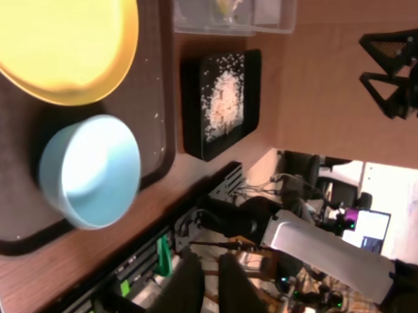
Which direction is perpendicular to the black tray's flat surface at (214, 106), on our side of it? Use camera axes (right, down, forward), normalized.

[0.86, 0.17, -0.48]

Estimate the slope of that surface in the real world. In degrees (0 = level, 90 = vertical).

1 degree

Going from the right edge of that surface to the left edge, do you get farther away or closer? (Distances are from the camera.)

closer

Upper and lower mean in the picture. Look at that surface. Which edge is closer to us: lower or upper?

upper

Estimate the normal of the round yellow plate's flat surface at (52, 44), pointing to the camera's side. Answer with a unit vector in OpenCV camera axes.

[0.87, 0.17, -0.47]

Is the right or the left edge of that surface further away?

right

